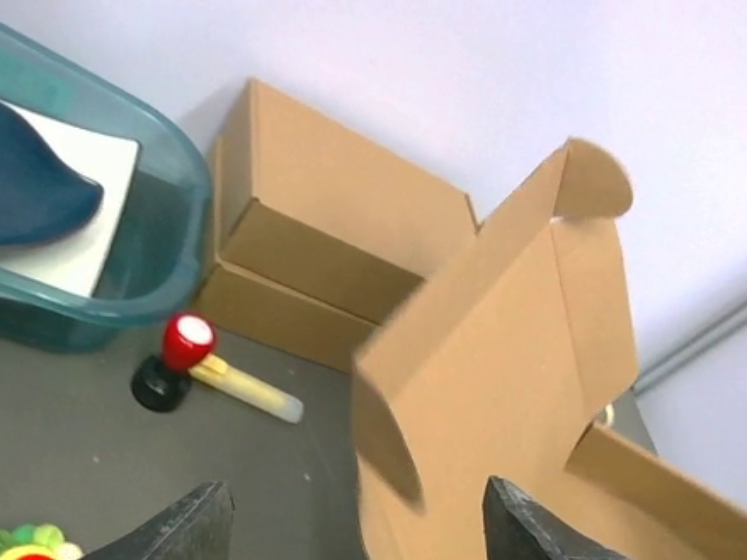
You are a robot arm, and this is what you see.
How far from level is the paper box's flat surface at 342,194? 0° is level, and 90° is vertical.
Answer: 1 degree
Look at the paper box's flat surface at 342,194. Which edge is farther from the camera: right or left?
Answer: right
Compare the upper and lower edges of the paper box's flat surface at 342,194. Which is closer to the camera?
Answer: lower
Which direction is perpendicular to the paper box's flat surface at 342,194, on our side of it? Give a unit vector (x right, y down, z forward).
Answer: (0.56, -0.64, -0.52)
